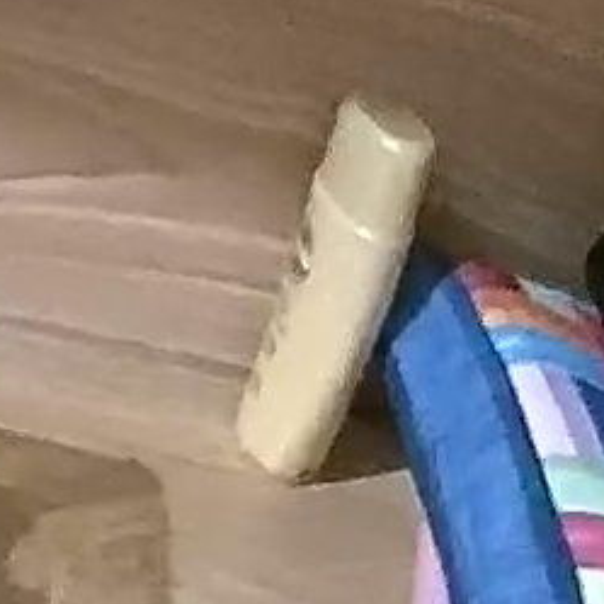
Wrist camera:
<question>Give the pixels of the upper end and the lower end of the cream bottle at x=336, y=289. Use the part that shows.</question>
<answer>x=392, y=105 and x=271, y=470</answer>
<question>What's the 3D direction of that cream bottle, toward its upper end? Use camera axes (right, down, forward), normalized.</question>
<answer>x=0.31, y=-0.86, z=-0.40</answer>
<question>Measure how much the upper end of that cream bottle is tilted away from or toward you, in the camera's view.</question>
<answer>Toward by 23 deg.</answer>
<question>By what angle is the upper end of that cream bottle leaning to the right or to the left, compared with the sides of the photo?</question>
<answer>Right by 18 deg.</answer>
